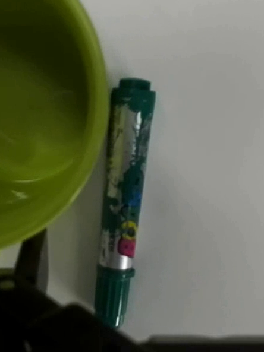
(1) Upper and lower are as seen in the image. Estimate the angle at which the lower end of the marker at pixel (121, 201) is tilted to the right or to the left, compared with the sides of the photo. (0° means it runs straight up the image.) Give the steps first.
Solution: Ends: lower (107, 326); upper (136, 78)
Result: 7° left
